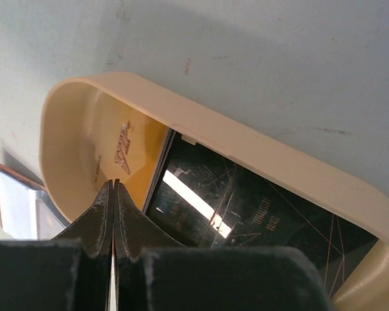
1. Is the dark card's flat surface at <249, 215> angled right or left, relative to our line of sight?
left
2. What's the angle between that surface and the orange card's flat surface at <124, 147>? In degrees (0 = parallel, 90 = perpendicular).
4°
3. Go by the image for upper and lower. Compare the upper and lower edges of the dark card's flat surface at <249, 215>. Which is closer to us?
upper
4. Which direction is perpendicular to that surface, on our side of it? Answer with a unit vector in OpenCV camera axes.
[-0.50, 0.29, -0.82]
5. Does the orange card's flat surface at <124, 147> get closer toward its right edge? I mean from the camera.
yes
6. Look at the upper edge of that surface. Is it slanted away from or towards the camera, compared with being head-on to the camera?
towards
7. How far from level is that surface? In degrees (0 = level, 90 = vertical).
9°
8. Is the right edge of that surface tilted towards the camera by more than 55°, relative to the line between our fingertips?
no
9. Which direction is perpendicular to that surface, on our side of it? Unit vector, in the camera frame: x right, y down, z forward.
[-0.50, 0.23, -0.83]
